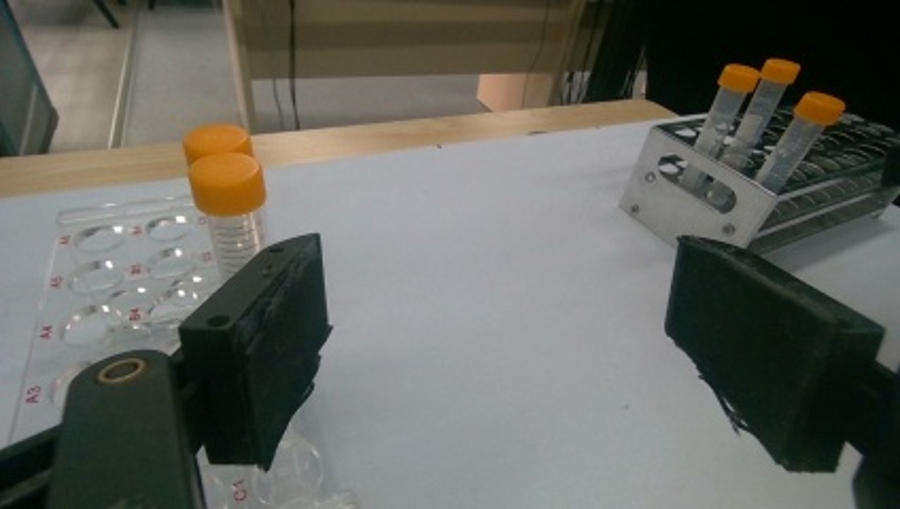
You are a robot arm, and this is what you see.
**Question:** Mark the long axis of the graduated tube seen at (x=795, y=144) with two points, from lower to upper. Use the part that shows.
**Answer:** (x=765, y=188) and (x=827, y=95)

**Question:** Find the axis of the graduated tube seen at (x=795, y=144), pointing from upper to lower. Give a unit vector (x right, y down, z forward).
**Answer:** (-0.07, 0.71, 0.70)

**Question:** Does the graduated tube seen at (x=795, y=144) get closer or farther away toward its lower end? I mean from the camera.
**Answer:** farther away

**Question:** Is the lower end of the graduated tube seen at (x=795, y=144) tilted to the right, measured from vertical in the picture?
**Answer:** no

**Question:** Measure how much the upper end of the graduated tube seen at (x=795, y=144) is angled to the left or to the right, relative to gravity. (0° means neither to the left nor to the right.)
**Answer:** right by 1°

